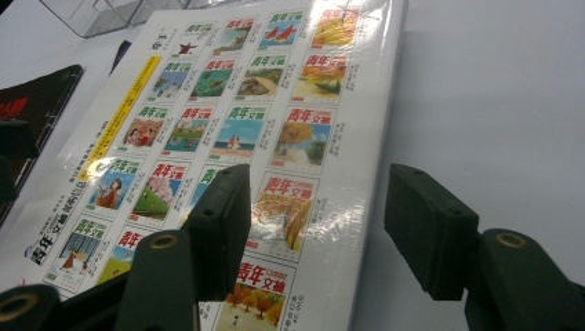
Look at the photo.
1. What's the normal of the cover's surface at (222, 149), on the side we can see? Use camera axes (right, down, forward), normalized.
x=-0.30, y=-0.47, z=-0.83
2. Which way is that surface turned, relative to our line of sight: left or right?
Left.
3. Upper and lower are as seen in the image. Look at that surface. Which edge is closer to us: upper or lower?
Lower.
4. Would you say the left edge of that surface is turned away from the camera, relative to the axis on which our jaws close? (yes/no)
Yes.
